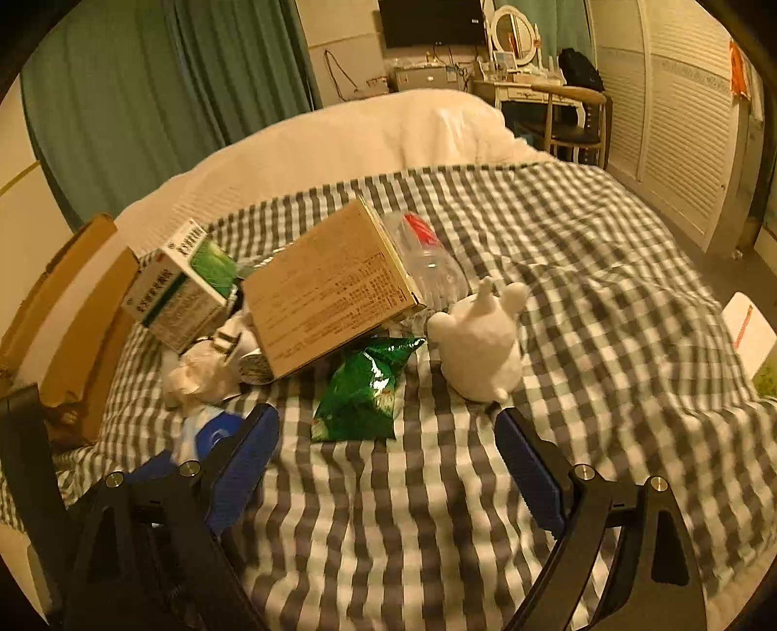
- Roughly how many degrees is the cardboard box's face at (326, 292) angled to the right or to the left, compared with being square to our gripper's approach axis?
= to the left by 19 degrees
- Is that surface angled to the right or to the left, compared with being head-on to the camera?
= to the left
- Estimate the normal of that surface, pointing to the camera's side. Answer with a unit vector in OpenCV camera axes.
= (-0.32, -0.02, -0.95)
